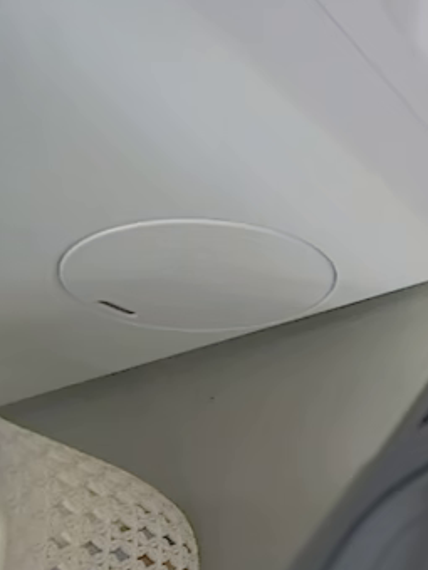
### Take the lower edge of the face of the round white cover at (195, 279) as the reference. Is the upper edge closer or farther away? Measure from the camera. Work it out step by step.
Normal (right, down, forward): x=-0.05, y=0.90, z=-0.43
Result: closer

